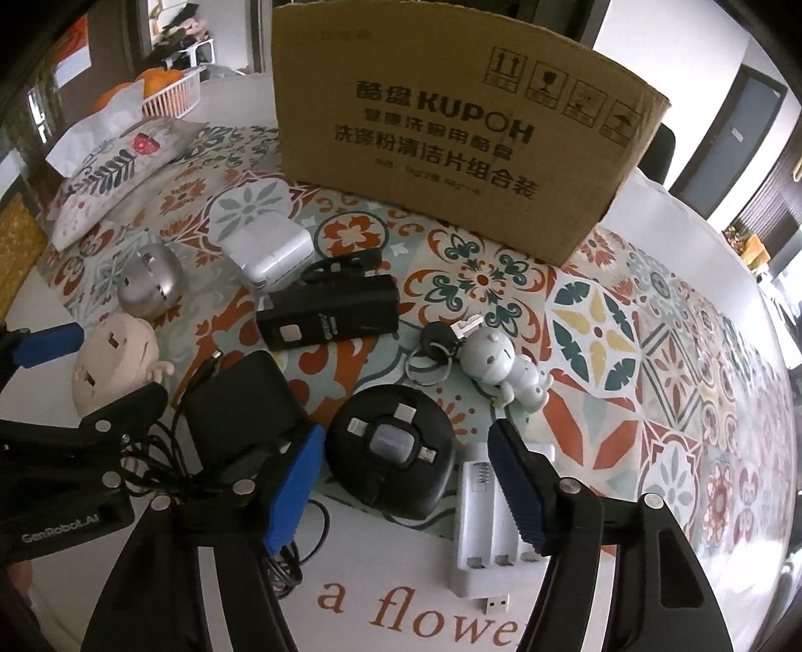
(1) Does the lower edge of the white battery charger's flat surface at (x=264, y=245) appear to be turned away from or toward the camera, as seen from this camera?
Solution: toward
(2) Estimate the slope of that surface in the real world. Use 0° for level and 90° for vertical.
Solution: 1 degree
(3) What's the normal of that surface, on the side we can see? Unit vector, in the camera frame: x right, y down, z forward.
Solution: x=0.09, y=-0.50, z=-0.86
